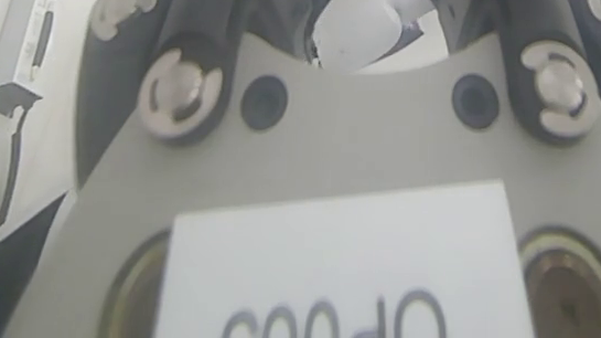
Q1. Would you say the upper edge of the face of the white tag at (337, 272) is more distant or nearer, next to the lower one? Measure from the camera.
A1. more distant

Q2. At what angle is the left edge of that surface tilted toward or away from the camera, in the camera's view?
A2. away by 4°

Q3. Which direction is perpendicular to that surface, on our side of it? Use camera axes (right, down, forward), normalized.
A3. [-0.12, -0.33, -0.94]

